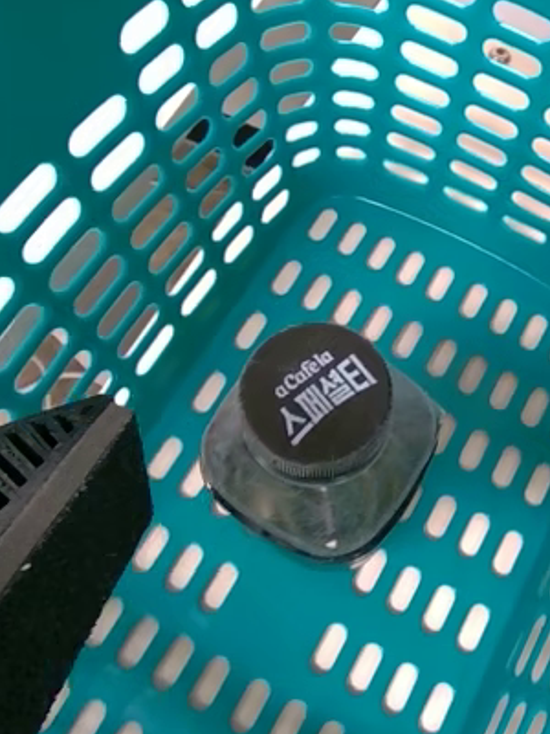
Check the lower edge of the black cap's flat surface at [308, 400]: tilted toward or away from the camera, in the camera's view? Toward.
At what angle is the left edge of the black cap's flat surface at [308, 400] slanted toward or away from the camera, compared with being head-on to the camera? 1° away.
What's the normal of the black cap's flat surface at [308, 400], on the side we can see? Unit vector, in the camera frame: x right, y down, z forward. x=-0.07, y=-0.34, z=-0.94
